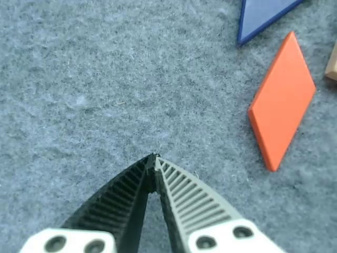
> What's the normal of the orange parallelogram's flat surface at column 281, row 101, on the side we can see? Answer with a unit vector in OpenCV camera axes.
(-0.05, -0.08, -1.00)
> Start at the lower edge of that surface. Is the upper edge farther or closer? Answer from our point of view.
farther
